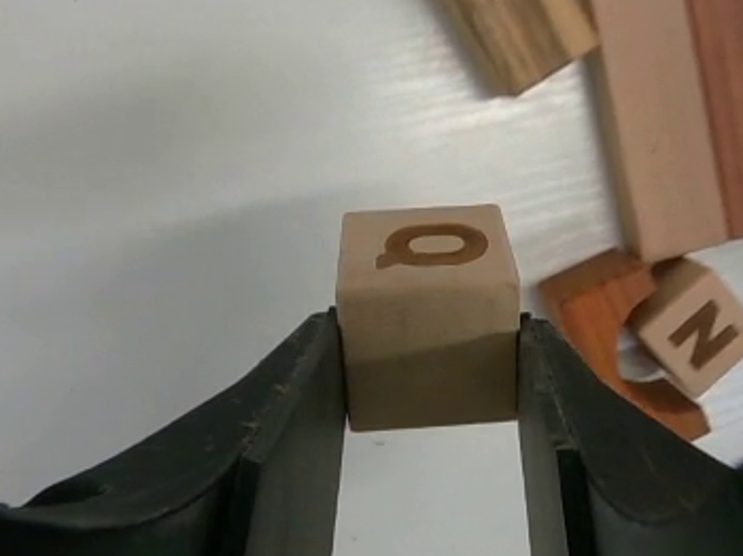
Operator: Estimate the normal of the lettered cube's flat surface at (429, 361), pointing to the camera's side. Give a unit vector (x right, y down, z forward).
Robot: (-0.04, 0.48, -0.88)
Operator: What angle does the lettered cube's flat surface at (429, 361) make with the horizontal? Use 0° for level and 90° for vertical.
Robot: 18 deg
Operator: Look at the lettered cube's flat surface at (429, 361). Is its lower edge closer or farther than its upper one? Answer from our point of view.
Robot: farther
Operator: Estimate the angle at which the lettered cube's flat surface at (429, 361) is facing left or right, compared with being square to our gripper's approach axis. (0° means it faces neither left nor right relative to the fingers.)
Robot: 3 deg right
